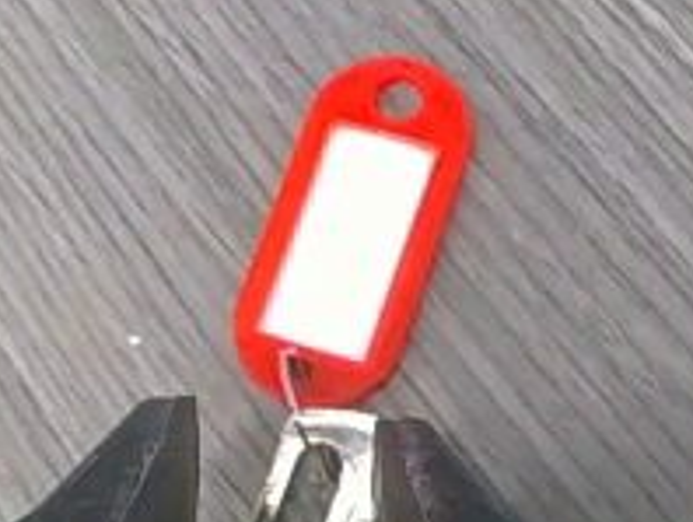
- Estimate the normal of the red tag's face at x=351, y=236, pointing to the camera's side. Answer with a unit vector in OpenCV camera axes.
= [-0.12, -0.34, -0.93]
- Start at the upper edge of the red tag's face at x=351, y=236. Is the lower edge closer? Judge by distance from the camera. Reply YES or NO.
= YES
